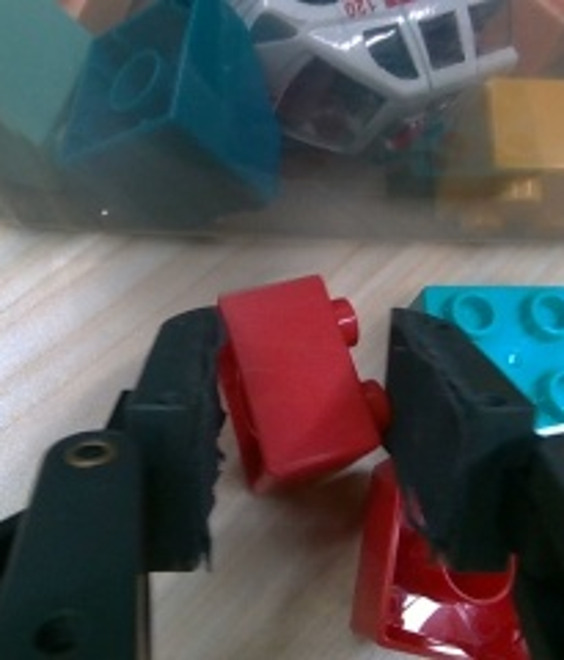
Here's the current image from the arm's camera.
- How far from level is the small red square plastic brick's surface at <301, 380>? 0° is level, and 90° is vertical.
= 5°
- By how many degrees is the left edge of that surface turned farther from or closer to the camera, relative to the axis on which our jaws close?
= closer by 1°
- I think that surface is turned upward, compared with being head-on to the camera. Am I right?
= yes
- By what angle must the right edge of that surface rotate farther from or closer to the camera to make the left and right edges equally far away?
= turn it closer to the camera by 6°
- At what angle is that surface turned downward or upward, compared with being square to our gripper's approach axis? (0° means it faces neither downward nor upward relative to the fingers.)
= up by 43°
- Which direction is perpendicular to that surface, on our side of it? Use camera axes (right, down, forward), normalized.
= (0.07, -0.43, -0.90)
